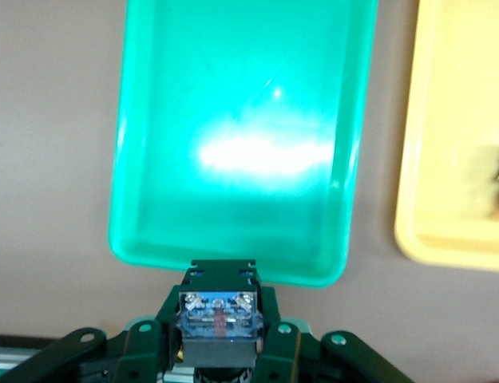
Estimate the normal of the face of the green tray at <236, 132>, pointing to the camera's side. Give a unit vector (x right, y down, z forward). [-0.06, 0.05, -1.00]
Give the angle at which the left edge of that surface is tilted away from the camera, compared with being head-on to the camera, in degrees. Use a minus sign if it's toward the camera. 6
